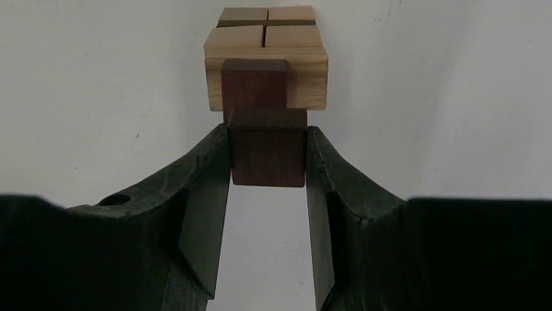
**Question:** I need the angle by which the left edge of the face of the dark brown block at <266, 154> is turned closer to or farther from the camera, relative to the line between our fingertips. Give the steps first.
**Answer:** Normal (right, down, forward): (-0.06, 0.61, -0.79)
Line between the fingertips: (1.00, 0.00, -0.03)
Result: farther from the camera by 2 degrees

